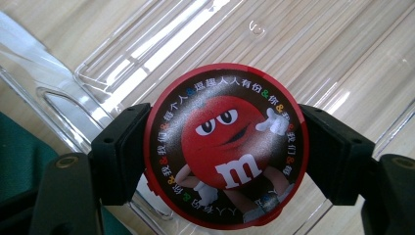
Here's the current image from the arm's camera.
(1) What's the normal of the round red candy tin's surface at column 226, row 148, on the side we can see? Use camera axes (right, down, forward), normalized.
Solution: (0.00, -0.03, -1.00)
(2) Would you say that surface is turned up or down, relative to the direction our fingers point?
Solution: up
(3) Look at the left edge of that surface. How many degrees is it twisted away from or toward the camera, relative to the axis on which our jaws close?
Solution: 0 degrees
